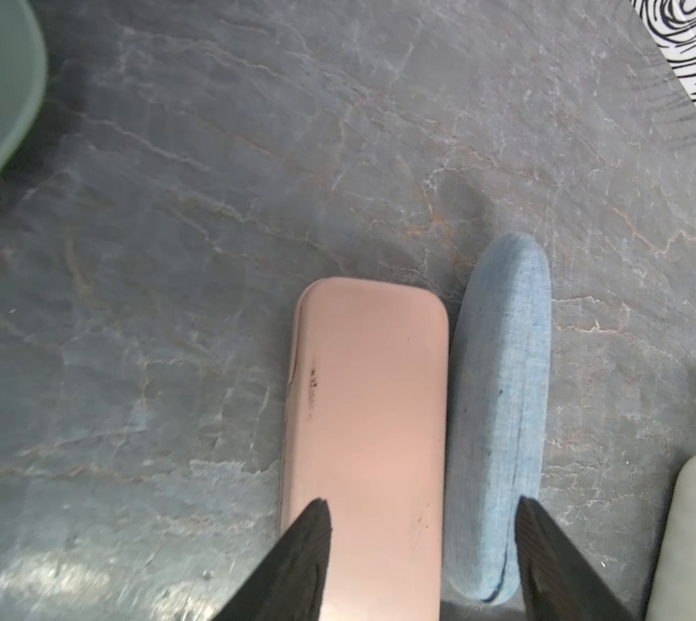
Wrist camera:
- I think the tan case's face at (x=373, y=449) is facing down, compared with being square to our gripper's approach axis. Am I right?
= nope
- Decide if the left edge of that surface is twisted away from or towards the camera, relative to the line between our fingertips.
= towards
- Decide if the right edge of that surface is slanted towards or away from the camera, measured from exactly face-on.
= away
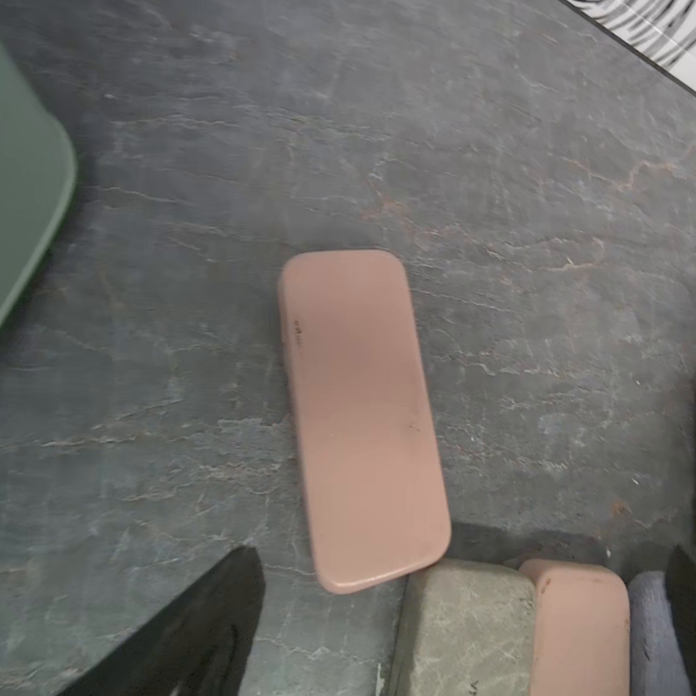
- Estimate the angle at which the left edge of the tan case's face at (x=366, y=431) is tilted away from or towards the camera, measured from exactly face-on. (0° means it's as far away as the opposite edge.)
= 8 deg towards
